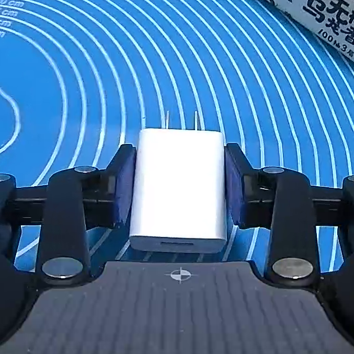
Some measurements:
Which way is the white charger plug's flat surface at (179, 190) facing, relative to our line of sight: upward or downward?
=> upward
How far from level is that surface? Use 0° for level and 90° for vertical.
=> 7°
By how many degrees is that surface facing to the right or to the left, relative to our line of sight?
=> to the right by 1°
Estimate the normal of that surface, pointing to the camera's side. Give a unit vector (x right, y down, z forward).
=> (0.01, -0.40, -0.92)
